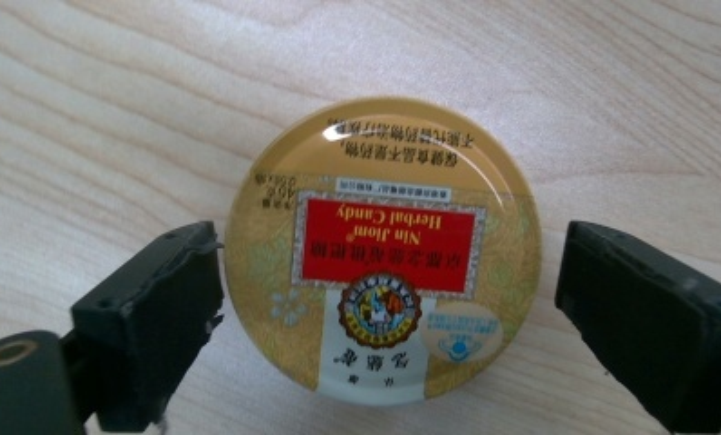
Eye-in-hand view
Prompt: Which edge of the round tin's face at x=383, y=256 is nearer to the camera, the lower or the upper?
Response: upper

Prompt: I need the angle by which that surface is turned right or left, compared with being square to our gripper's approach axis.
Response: right by 1°

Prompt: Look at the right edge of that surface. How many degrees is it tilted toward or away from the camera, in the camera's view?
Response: away by 6°

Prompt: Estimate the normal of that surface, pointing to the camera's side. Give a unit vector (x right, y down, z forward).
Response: x=0.04, y=0.16, z=-0.99

